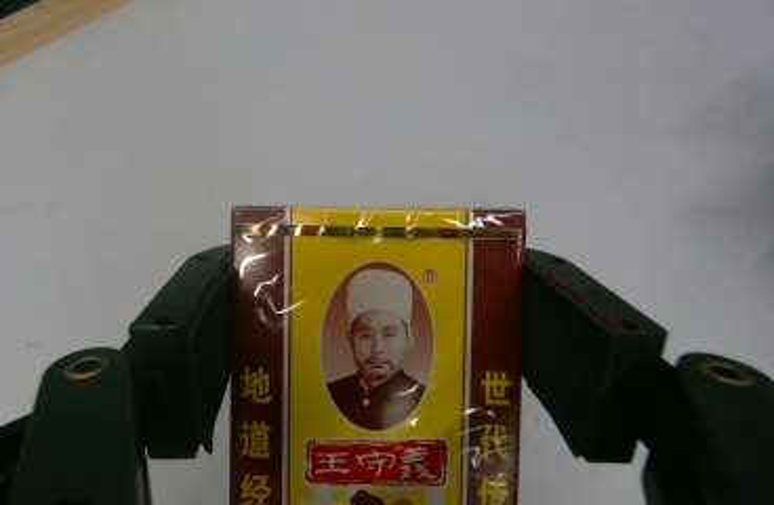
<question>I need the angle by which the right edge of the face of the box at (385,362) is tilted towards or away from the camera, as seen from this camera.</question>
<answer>away by 8°</answer>
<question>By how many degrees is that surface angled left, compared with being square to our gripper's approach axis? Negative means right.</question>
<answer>0</answer>
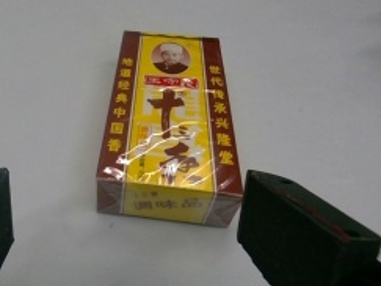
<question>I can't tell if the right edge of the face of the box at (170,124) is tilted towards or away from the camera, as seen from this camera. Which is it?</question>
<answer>away</answer>
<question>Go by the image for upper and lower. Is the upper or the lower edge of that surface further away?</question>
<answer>upper</answer>
